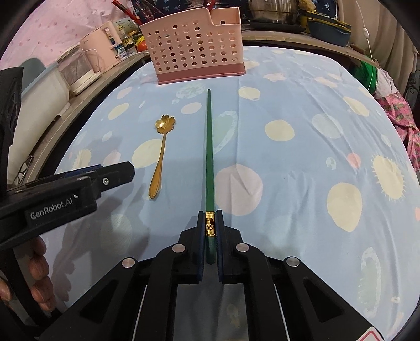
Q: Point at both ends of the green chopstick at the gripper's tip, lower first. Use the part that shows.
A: (211,264) and (208,89)
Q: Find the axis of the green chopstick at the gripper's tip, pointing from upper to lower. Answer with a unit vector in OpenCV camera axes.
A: (0.01, 0.79, -0.61)
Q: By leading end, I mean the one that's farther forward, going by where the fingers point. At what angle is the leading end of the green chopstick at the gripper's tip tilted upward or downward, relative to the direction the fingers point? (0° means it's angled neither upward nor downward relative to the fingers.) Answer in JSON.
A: {"direction": "up", "degrees": 40}
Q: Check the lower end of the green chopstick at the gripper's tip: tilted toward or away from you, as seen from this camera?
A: Toward.
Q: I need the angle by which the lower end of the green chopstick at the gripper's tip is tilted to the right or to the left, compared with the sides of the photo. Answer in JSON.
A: {"direction": "right", "degrees": 1}
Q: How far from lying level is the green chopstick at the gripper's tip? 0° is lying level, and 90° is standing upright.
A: 3°.
